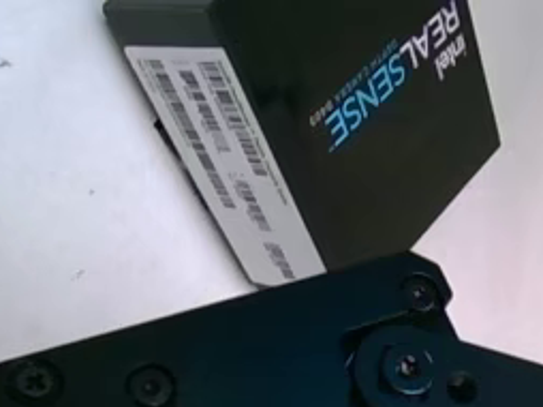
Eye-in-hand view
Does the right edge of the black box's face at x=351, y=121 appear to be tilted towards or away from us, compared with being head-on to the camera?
away from us
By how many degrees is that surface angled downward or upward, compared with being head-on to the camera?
downward by 6°
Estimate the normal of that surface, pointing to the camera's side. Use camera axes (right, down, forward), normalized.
(0.71, 0.10, -0.70)
